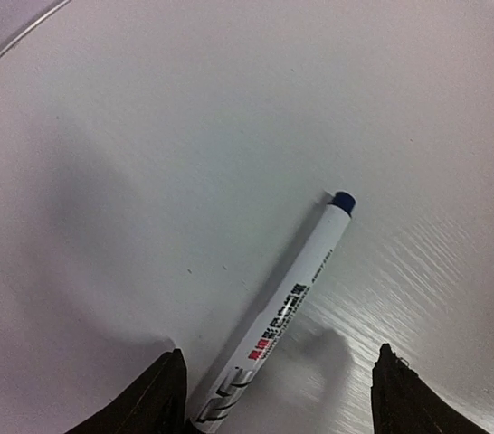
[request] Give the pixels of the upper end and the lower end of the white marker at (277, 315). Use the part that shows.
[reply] (350, 195) and (199, 431)
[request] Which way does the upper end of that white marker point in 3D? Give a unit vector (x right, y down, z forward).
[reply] (0.56, -0.81, 0.19)
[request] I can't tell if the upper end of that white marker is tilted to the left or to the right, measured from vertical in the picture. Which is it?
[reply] Right
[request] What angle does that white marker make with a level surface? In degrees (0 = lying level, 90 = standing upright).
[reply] 1 degree
